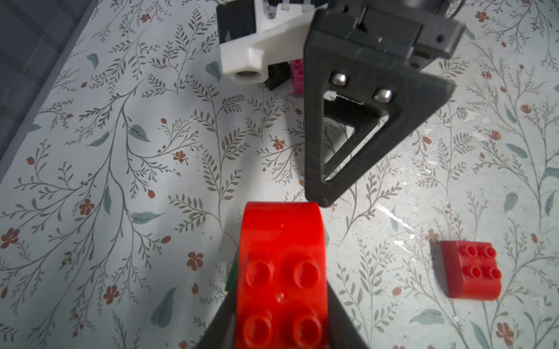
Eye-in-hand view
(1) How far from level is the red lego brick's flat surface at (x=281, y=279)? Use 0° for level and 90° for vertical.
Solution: 2 degrees
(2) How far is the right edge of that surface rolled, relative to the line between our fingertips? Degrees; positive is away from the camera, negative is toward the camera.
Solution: 0
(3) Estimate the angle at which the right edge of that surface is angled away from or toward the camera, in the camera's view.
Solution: 1 degree away from the camera
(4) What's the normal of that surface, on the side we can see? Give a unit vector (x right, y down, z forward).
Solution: x=0.00, y=-0.33, z=-0.94
